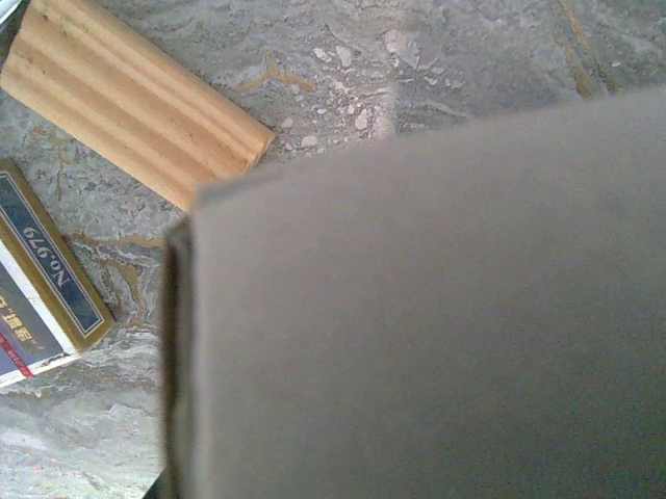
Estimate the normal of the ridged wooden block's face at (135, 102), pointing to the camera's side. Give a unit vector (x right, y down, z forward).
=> x=-0.02, y=0.32, z=-0.95
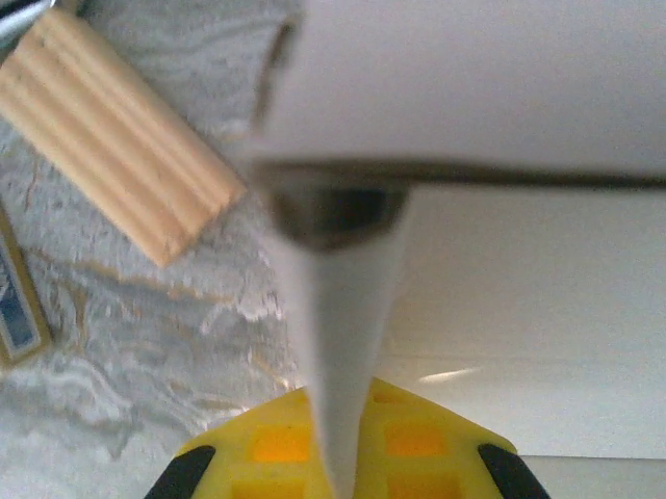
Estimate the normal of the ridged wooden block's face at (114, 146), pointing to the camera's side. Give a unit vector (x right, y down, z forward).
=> x=-0.07, y=0.21, z=-0.97
